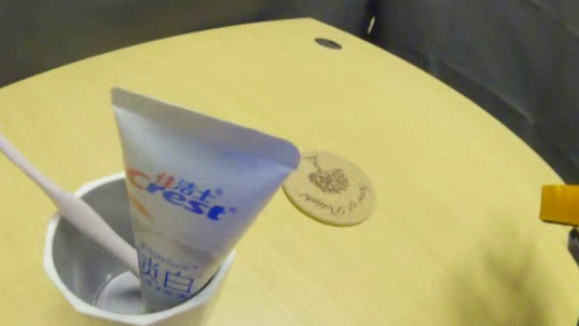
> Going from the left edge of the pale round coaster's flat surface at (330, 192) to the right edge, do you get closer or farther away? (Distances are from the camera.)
Farther away.
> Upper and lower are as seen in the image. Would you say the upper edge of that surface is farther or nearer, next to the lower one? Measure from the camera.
Farther.
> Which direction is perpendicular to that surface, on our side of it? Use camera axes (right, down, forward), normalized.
x=0.25, y=-0.71, z=-0.66
